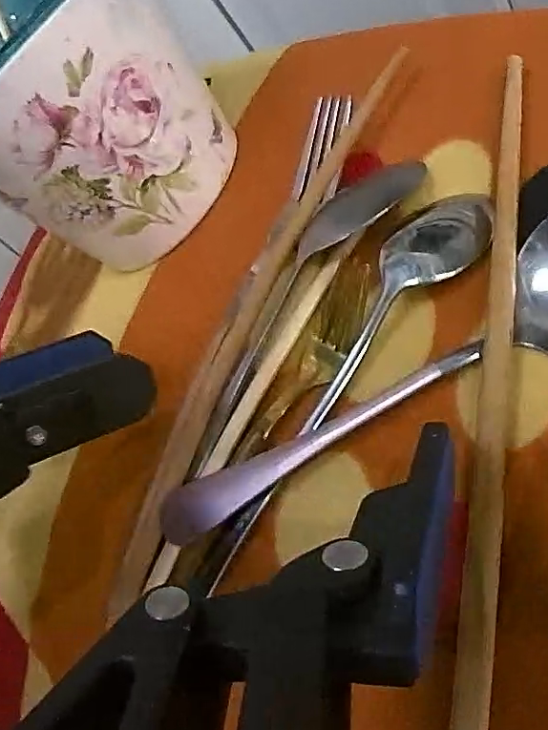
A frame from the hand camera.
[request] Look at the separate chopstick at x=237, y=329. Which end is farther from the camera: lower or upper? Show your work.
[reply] Ends: upper x=408, y=49; lower x=109, y=627
Axis, lower to upper (right, down, forward): x=0.45, y=-0.88, z=0.11
Result: upper
